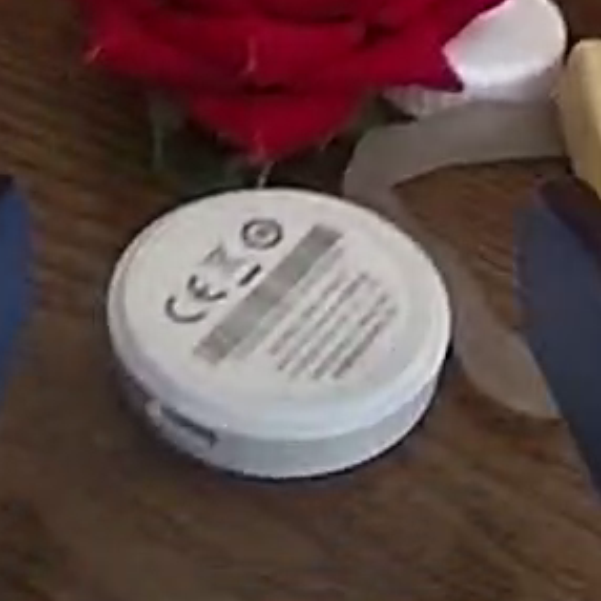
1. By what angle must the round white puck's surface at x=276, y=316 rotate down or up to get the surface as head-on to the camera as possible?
Turn it down by 41°.
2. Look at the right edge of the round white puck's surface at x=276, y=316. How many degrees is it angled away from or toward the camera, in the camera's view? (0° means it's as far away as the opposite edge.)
Away from the camera by 5°.
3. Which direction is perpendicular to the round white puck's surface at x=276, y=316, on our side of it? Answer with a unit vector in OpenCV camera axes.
x=0.08, y=-0.67, z=-0.74
